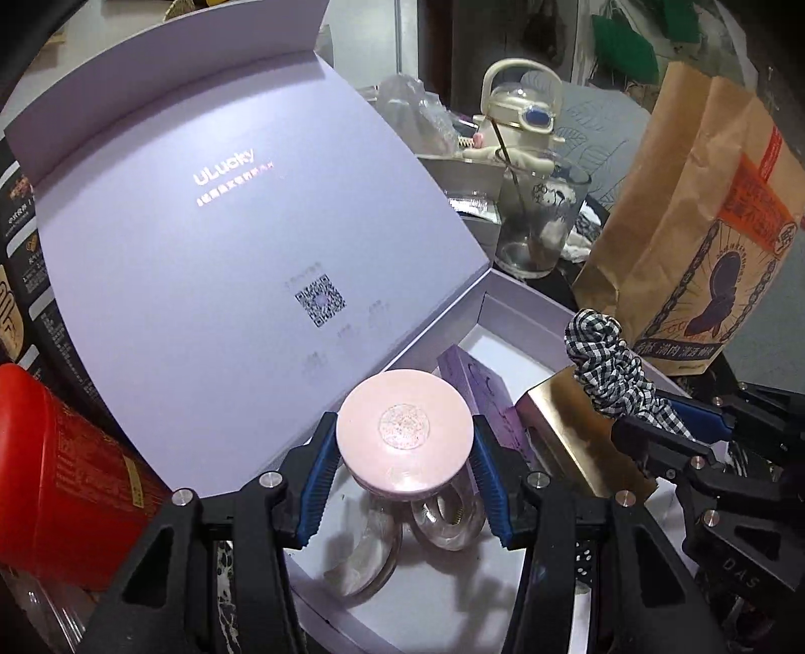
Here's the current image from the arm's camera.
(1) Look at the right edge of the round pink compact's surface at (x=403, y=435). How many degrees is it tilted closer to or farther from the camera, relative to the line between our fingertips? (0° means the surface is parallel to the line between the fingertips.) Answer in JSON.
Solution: {"direction": "closer", "degrees": 1}
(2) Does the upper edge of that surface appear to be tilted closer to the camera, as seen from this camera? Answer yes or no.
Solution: No.
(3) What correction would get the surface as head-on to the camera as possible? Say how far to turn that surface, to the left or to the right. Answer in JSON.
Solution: {"turn": "none", "degrees": 0}
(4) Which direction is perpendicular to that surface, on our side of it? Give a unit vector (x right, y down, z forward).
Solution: (-0.01, -0.65, -0.76)
